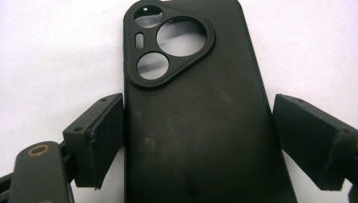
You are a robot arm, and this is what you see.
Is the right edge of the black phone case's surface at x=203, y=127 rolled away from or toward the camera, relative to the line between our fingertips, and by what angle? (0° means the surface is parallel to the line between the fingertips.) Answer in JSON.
{"direction": "toward", "degrees": 1}
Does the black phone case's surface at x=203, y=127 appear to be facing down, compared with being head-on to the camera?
No
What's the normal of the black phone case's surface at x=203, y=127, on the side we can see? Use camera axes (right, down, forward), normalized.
x=-0.01, y=-0.28, z=-0.96
